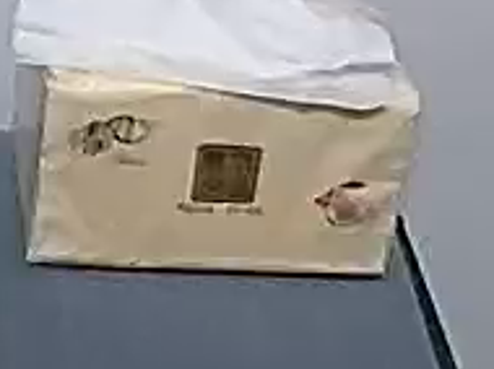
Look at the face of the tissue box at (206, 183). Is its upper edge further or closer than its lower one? Closer.
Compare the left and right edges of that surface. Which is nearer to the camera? The left edge.
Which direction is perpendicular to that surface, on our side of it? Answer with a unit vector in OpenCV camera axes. [0.17, 0.52, -0.84]
